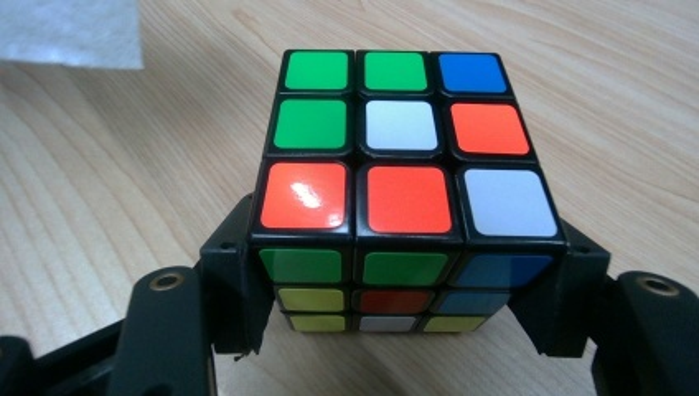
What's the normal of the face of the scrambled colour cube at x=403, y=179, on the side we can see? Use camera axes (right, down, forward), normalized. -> [0.01, -0.50, -0.87]
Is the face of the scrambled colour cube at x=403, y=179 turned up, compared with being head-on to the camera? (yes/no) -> Yes
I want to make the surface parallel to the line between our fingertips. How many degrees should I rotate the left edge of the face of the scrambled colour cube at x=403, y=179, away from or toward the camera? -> 0 deg
